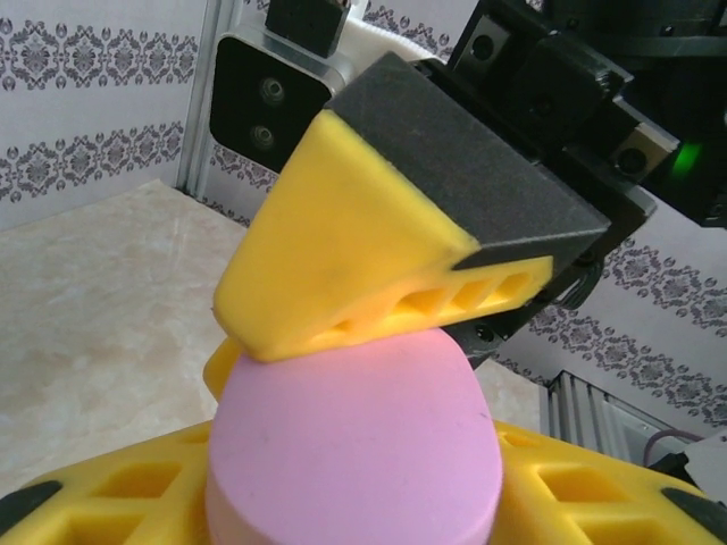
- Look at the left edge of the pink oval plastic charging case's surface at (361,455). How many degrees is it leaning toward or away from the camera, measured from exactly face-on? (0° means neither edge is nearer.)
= Toward by 10 deg
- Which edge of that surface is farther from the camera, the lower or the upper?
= Upper
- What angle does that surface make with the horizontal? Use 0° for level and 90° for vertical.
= 13 deg
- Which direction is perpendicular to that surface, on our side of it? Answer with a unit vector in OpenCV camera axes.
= [0.14, -0.85, -0.51]
